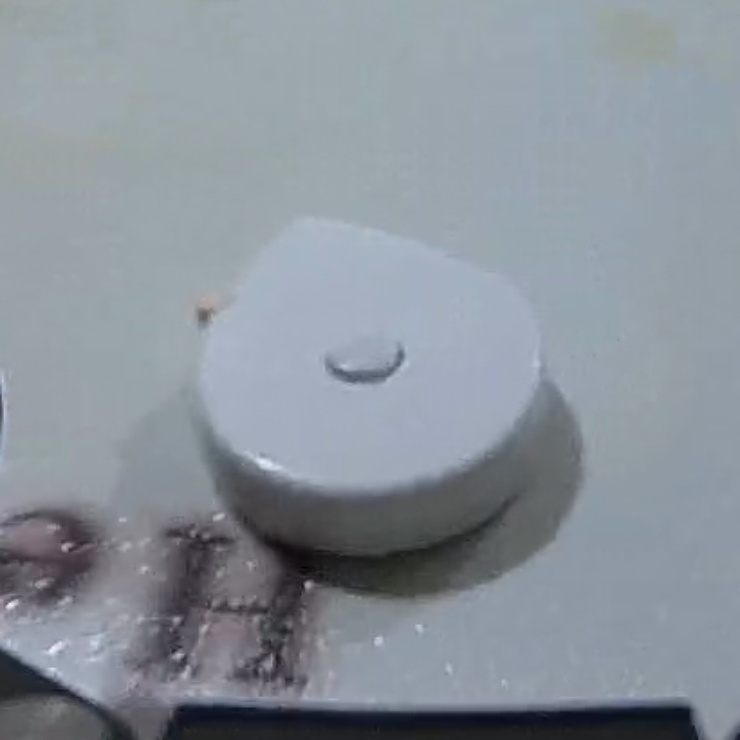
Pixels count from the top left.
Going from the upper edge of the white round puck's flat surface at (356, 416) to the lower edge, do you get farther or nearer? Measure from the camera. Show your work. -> Normal (right, down, forward): x=-0.05, y=-0.67, z=-0.74
Result: Nearer.
